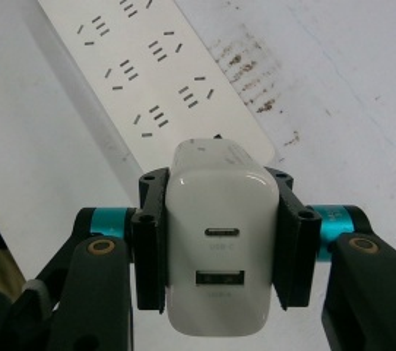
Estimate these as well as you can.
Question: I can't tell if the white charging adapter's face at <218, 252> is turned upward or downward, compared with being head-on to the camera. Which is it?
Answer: Down.

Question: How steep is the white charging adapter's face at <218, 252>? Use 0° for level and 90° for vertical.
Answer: 20 degrees.

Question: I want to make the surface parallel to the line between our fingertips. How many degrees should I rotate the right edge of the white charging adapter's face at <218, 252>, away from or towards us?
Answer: 0 degrees.

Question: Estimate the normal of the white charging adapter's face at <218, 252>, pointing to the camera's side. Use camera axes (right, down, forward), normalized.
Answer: [0.07, 0.23, -0.97]

